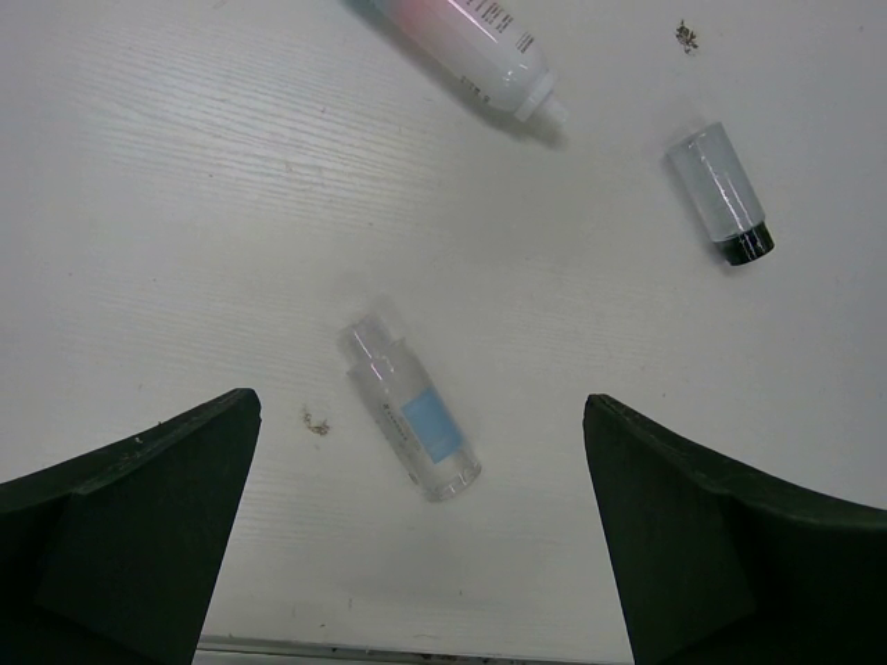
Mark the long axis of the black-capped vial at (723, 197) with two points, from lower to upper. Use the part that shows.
(754, 260) and (692, 133)
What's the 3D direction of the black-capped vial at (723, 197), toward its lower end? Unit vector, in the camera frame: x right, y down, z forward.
x=0.49, y=0.87, z=0.10
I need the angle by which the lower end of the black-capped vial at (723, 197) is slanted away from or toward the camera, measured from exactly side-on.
away by 7°
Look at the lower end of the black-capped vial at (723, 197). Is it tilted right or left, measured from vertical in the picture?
right
